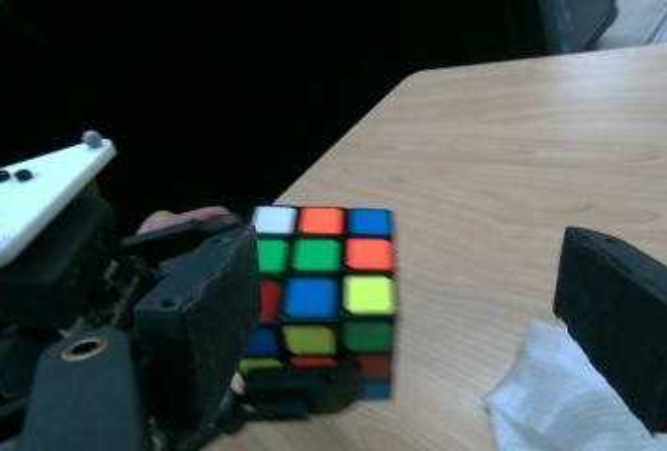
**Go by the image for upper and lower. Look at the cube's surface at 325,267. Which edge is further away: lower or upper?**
The upper edge.

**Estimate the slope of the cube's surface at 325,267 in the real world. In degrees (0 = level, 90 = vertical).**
26 deg.

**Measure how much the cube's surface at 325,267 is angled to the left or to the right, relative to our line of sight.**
6 deg to the left.

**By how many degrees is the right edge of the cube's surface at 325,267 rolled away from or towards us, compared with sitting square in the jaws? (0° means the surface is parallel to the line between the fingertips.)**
0 deg.

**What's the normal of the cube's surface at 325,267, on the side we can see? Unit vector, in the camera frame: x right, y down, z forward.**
(-0.06, -0.71, -0.70)

